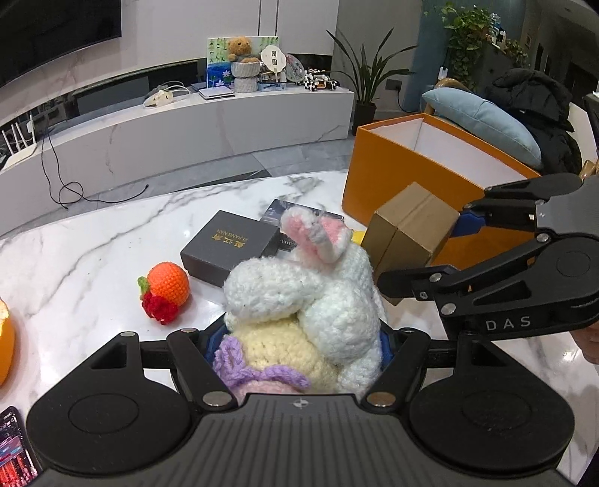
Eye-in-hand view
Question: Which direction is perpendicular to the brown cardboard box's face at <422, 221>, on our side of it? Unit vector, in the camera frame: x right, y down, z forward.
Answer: (0.09, -0.66, -0.75)

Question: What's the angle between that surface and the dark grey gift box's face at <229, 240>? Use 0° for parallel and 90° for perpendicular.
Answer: 6°

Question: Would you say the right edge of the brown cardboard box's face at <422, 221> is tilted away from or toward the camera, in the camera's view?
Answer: Away from the camera

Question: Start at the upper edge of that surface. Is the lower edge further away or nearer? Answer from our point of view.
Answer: Nearer

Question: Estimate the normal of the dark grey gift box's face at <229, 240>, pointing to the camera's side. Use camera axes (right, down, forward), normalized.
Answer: (0.07, -0.73, -0.68)

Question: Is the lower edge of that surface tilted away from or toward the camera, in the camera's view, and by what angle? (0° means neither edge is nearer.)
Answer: 47° toward the camera

